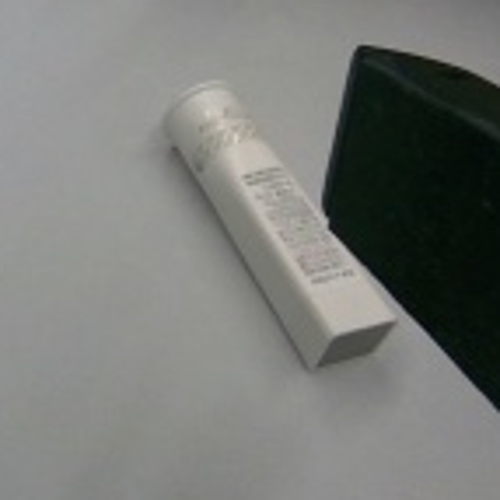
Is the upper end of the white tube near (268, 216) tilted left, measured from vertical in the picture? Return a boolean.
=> True
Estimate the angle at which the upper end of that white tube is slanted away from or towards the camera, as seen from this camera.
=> Away by 27°.
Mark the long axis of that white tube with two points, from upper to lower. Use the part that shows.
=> (188, 90) and (357, 356)
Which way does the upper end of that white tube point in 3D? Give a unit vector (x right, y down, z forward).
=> [-0.44, -0.80, 0.42]
